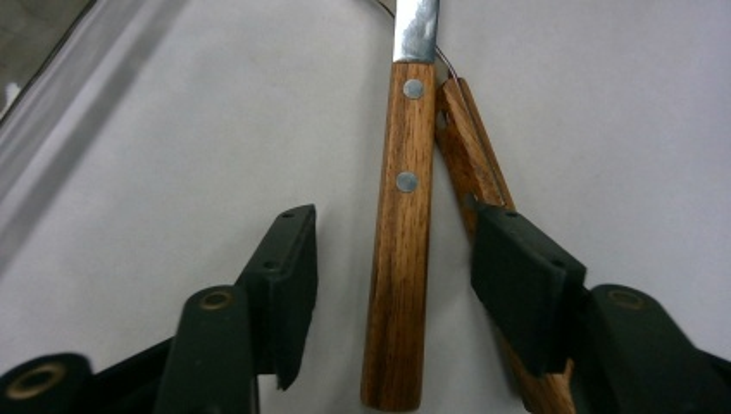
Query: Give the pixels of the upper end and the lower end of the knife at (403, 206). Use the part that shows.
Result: (415, 0) and (390, 410)
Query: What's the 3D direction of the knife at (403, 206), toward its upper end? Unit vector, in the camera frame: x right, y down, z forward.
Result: x=0.07, y=-0.99, z=0.13
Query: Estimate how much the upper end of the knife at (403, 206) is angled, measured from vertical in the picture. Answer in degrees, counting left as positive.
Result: -4
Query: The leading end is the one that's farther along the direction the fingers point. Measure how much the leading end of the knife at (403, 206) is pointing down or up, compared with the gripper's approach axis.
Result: Up by 65°
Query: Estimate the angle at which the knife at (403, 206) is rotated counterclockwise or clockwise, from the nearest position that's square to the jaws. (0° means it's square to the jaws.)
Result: Clockwise by 5°
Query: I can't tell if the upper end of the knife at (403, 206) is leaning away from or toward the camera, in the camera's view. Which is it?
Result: Away from the camera
